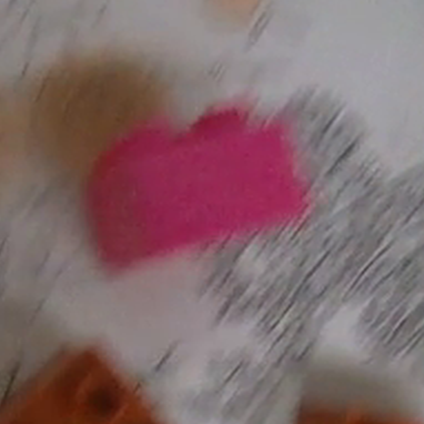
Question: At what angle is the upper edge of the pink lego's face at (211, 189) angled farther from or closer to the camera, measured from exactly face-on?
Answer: Farther from the camera by 9 deg.

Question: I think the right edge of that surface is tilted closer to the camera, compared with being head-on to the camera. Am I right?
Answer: No.

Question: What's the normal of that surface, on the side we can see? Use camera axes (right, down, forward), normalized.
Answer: (0.39, -0.13, -0.91)

